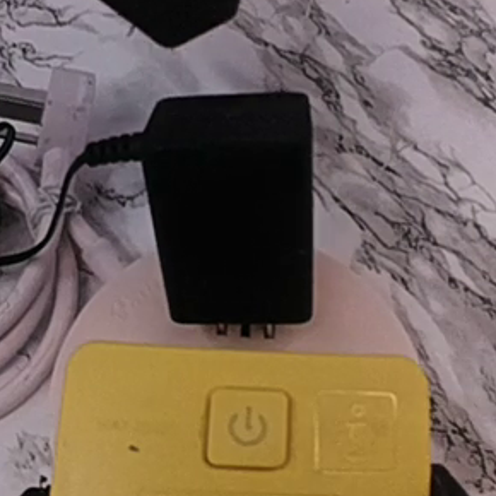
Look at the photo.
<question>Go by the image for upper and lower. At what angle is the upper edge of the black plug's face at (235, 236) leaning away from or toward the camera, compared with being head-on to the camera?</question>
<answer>34° toward</answer>
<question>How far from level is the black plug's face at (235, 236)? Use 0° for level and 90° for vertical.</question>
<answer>64°</answer>
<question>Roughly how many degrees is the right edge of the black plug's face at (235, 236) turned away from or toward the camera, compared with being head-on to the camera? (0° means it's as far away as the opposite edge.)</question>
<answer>5° toward</answer>
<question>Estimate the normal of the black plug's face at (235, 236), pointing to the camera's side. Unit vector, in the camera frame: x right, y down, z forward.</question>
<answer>x=-0.05, y=0.57, z=-0.82</answer>
